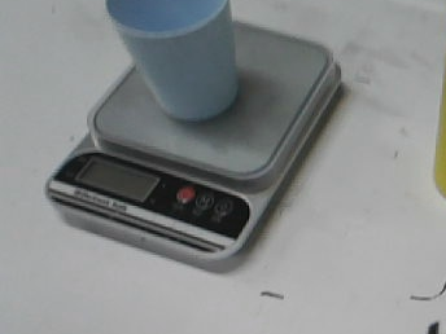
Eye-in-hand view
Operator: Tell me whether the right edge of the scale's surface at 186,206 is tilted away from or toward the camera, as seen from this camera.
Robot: Toward the camera.
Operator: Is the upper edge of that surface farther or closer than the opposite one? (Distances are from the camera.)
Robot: Farther.
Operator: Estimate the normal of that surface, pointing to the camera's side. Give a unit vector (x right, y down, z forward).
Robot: (-0.24, -0.56, -0.79)
